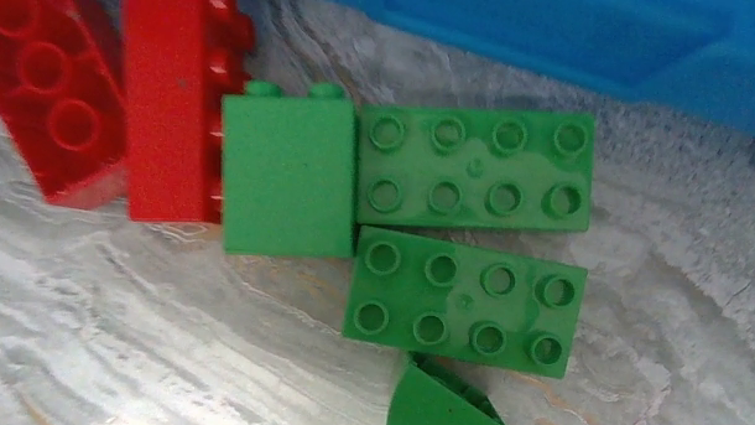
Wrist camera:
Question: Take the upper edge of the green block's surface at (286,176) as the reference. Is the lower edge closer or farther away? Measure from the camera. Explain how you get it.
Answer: Normal (right, down, forward): x=0.01, y=-0.11, z=-0.99
Result: closer

